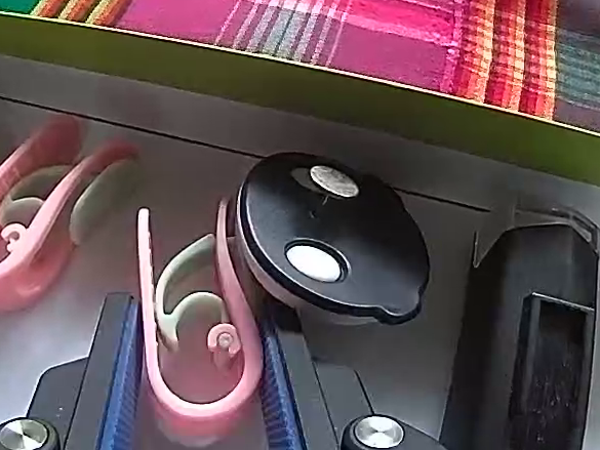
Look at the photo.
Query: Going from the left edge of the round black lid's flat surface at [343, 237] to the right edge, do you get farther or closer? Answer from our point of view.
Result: farther
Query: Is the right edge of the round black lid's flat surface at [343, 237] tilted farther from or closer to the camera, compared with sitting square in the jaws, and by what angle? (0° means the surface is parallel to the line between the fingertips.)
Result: farther from the camera by 8 degrees
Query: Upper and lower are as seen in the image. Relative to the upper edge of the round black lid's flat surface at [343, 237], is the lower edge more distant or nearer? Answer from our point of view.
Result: nearer
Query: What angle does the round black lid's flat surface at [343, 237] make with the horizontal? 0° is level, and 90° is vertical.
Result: 21 degrees
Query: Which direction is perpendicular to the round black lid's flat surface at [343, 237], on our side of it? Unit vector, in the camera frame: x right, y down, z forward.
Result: [0.27, -0.67, -0.69]
